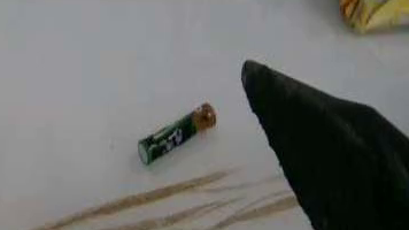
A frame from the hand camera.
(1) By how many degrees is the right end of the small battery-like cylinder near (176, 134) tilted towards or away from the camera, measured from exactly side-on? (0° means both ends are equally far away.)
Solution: away from the camera by 31°
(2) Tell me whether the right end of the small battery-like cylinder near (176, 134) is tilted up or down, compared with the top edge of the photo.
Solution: up
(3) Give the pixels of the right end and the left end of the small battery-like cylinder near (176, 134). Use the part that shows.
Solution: (214, 111) and (140, 155)
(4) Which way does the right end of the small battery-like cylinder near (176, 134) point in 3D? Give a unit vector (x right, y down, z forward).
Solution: x=0.73, y=-0.37, z=0.57
